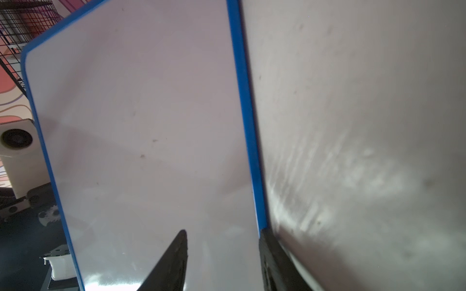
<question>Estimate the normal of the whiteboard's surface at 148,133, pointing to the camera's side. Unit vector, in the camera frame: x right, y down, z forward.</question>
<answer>[-0.26, 0.21, -0.94]</answer>
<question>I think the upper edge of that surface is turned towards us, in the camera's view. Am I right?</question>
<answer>Yes</answer>
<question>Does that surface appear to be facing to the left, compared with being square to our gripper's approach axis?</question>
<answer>Yes</answer>
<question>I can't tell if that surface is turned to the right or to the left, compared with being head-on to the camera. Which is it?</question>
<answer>To the left</answer>
